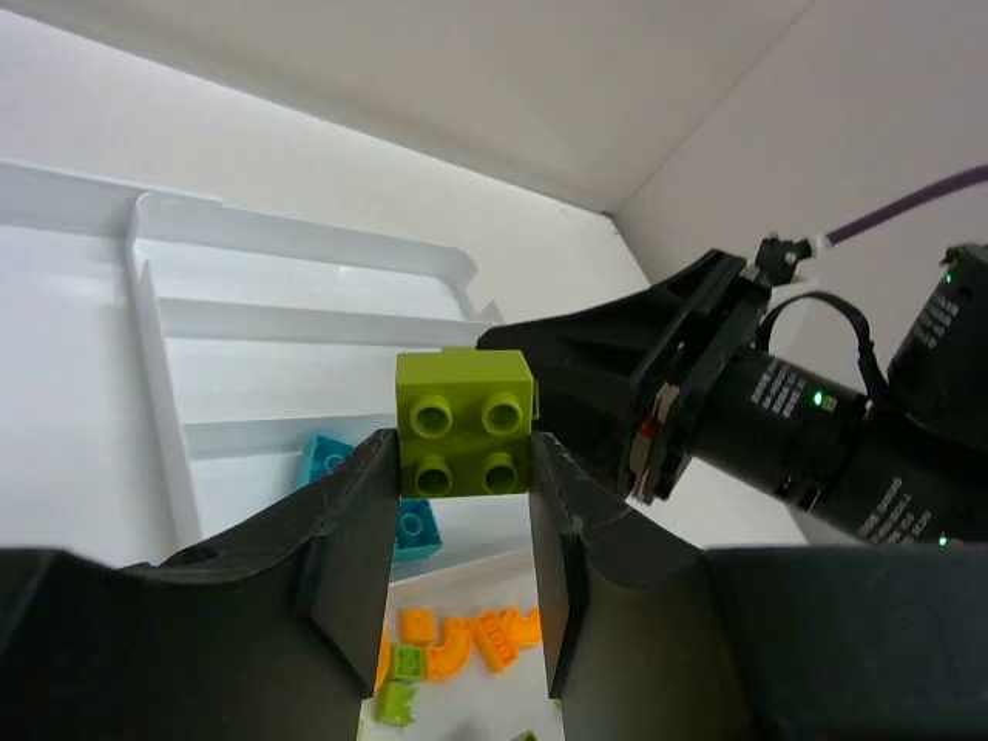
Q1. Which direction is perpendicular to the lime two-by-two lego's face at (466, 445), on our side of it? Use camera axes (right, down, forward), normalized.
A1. [0.09, 0.36, -0.93]

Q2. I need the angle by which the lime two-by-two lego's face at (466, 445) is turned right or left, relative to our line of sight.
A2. Right by 3 degrees.

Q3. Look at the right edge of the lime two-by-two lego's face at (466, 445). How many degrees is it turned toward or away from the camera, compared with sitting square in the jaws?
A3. Away from the camera by 5 degrees.

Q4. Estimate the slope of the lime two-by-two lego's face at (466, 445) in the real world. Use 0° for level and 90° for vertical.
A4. 67 degrees.

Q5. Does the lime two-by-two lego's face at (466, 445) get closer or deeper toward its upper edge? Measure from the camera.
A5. Closer.

